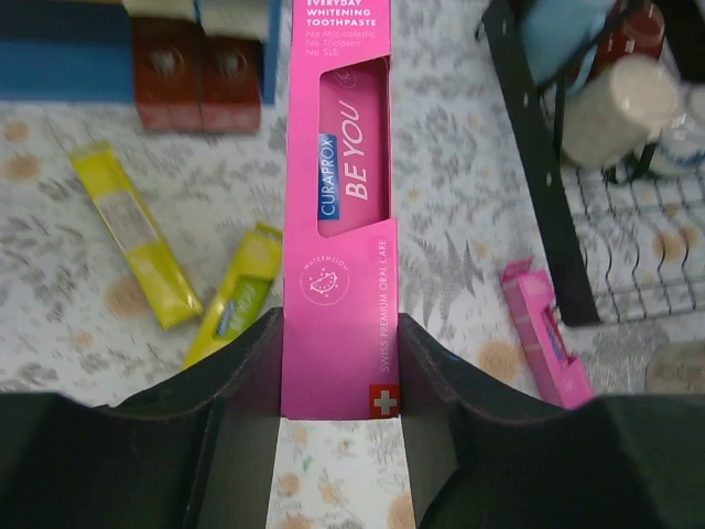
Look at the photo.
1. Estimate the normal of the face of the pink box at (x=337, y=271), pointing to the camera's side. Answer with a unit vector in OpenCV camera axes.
[0.04, -0.19, -0.98]
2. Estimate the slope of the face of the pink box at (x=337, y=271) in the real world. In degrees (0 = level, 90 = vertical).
10°.
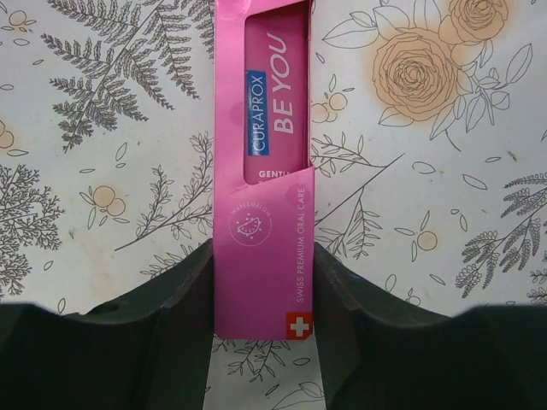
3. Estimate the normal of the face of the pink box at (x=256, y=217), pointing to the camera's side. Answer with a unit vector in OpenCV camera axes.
[-0.01, 0.01, -1.00]
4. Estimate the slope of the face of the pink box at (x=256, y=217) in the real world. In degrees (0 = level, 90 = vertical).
2°.
